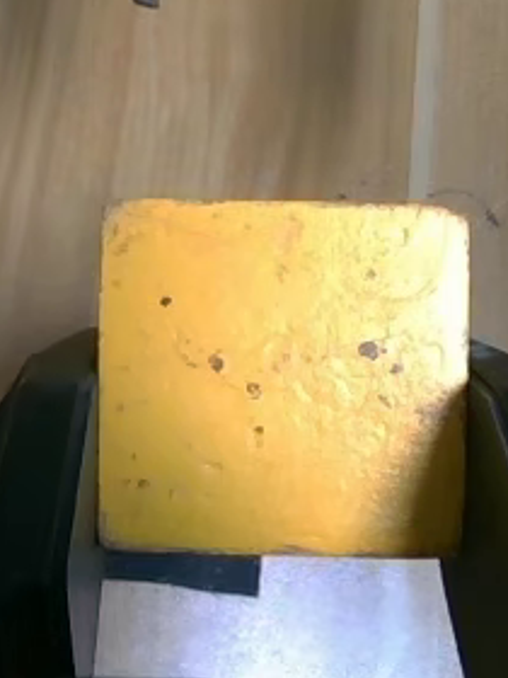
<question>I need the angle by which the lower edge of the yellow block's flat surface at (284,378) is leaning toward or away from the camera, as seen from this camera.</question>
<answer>0°</answer>
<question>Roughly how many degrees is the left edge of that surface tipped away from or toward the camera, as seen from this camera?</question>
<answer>toward the camera by 3°</answer>
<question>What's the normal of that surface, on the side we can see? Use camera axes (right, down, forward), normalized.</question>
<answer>x=0.02, y=-0.05, z=-1.00</answer>
